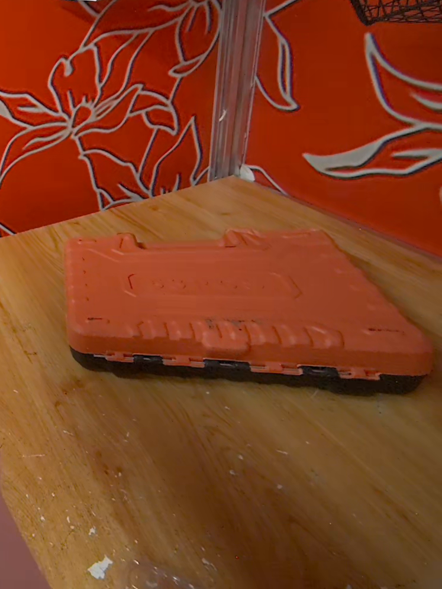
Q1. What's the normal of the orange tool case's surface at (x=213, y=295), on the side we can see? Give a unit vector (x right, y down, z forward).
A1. [0.11, -0.79, -0.60]

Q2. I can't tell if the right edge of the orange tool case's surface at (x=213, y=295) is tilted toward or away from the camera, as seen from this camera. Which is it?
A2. away from the camera

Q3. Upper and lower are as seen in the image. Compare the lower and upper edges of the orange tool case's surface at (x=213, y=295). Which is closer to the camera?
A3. the lower edge

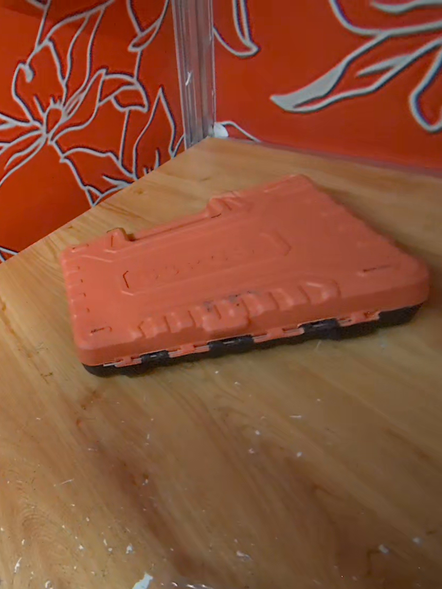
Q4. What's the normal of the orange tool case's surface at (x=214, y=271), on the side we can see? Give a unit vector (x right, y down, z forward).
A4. [-0.03, -0.73, -0.69]

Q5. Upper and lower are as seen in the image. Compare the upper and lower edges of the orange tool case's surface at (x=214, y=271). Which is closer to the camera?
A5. the lower edge

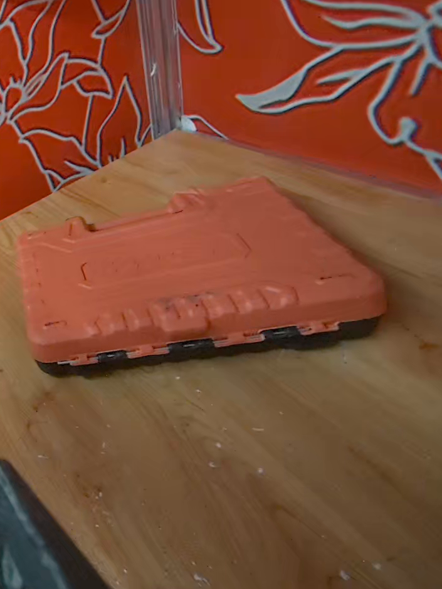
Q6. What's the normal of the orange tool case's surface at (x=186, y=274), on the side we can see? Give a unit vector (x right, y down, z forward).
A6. [0.00, -0.74, -0.68]

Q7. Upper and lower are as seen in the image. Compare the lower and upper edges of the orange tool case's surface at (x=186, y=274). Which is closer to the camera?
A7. the lower edge

